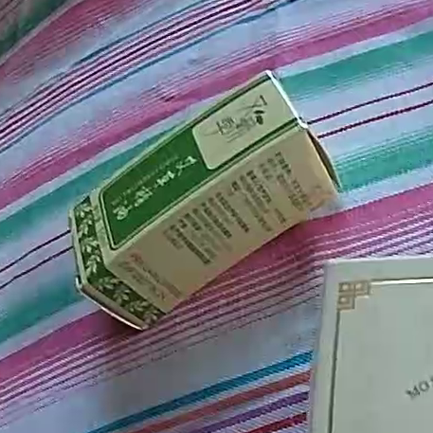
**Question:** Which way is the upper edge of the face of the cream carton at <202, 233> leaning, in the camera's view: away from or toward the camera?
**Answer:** toward

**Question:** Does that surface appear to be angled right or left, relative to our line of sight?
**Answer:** right

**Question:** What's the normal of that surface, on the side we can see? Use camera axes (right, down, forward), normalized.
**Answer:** x=0.26, y=0.62, z=-0.74

